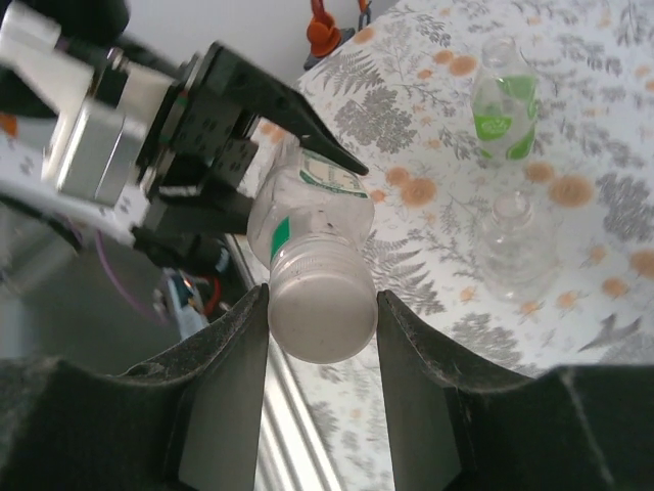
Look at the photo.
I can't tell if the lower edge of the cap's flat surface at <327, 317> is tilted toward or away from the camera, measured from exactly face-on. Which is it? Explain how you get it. Normal (right, down, forward): (0.00, 0.42, -0.91)
Result: Away
